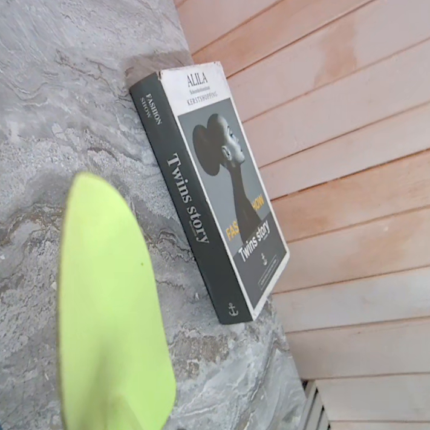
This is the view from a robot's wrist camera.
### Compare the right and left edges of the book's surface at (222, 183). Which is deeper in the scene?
Right.

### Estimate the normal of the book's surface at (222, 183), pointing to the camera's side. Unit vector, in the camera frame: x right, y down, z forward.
x=0.85, y=-0.24, z=-0.47

